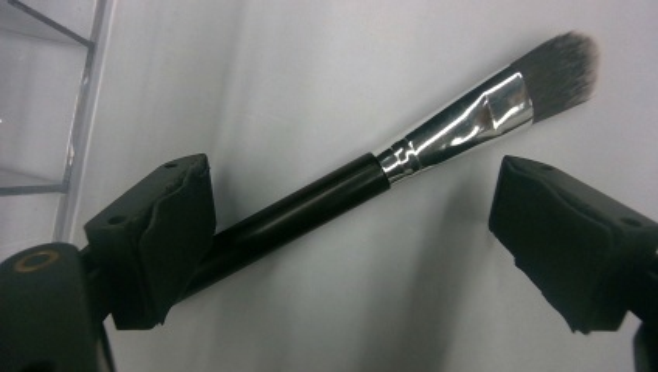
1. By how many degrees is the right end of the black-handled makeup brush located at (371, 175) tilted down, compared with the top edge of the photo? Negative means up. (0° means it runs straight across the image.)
-28
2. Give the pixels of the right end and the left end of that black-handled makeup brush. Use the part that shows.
(600, 53) and (177, 279)
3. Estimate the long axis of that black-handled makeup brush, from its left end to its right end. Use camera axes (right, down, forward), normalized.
x=0.88, y=-0.47, z=0.00
